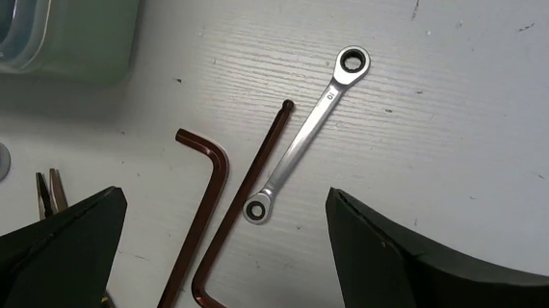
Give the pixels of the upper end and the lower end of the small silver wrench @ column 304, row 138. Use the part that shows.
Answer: column 362, row 48 and column 249, row 222
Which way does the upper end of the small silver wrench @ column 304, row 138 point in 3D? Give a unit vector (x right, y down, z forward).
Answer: [0.54, -0.84, -0.07]
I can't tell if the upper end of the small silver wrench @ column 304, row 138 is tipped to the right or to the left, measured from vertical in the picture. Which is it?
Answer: Right
